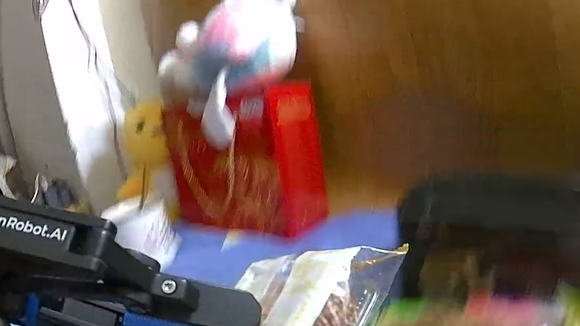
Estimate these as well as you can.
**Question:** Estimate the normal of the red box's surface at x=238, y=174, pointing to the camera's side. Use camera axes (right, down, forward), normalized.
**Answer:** [-0.59, 0.25, -0.77]

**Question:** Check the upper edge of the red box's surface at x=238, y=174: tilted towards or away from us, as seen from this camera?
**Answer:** towards us

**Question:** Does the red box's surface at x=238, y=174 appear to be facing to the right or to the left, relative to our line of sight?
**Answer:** to the left

